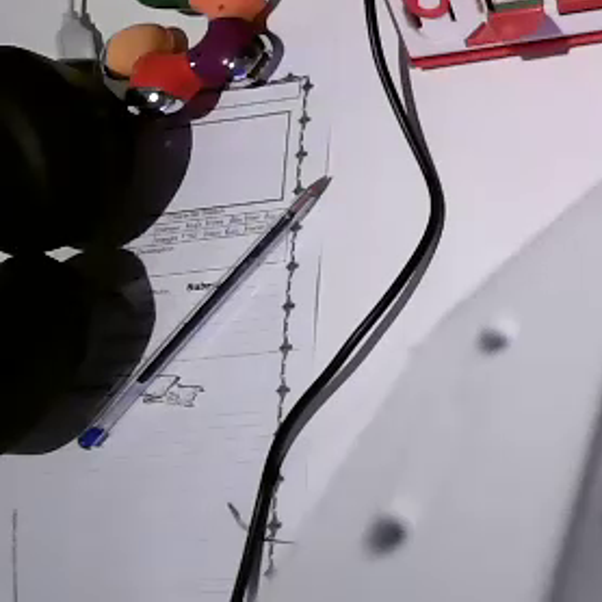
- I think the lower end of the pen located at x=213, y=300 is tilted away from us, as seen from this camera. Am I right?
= yes
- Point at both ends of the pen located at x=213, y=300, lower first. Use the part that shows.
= x=81, y=447 and x=328, y=177
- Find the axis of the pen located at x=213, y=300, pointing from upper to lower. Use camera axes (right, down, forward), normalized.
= (-0.59, 0.71, 0.38)
